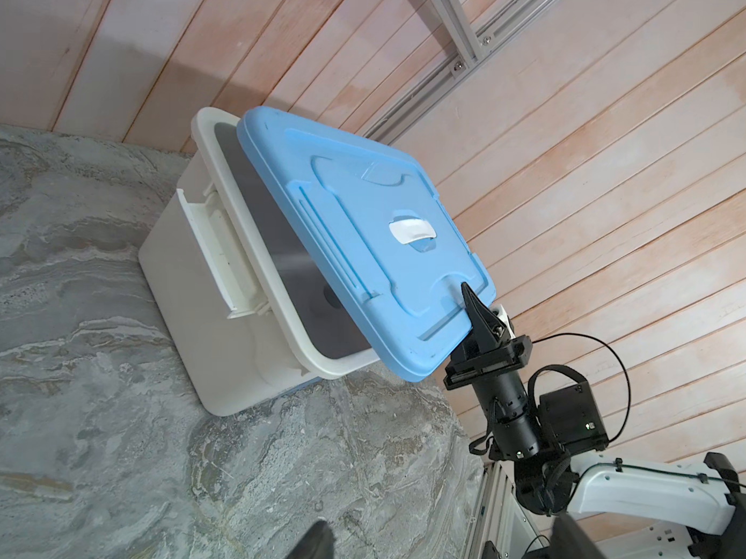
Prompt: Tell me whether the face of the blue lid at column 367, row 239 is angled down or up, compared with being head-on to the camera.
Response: Up.

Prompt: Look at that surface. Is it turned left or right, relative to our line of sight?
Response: Right.

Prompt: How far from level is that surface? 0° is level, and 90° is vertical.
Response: 6°.

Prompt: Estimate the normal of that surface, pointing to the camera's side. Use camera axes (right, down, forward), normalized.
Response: [0.66, -0.53, -0.54]

